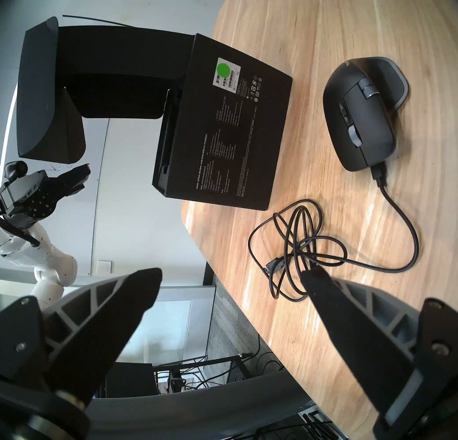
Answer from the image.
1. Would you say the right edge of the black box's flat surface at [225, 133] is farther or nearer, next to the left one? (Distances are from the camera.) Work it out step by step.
Normal (right, down, forward): (0.41, 0.20, -0.89)
Result: farther
